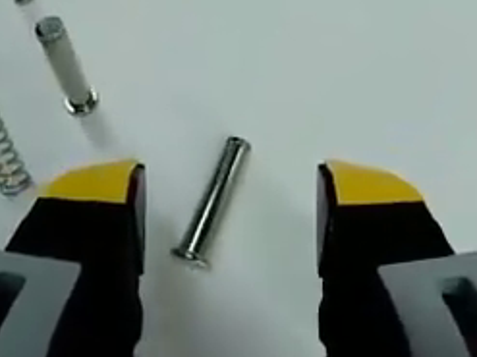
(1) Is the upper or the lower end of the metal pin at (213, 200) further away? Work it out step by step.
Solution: Ends: upper (240, 137); lower (186, 262)
Axis, lower to upper (right, down, forward): [0.34, -0.89, 0.30]
Result: the upper end
